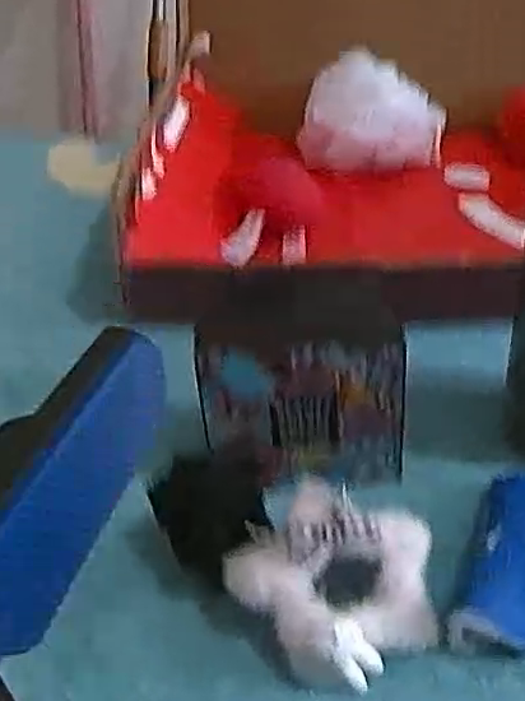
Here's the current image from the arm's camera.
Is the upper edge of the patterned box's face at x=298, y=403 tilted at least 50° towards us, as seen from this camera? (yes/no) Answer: No.
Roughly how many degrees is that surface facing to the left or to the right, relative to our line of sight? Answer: To the right by 6°.
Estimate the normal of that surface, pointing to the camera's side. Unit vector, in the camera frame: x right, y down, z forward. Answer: [0.03, 0.58, -0.81]
